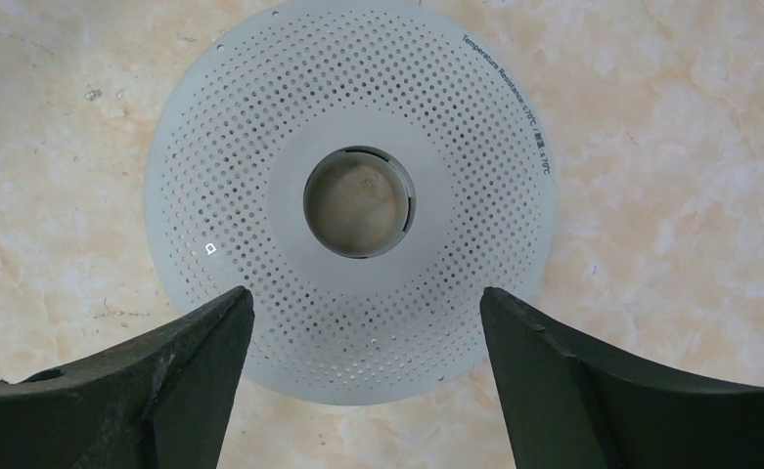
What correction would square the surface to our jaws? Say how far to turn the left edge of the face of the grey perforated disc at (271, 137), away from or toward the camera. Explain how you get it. Normal (right, down, forward): x=0.12, y=0.03, z=-0.99
Line between the fingertips: x=1.00, y=0.01, z=0.01
Result: Turn it away from the camera by 6°
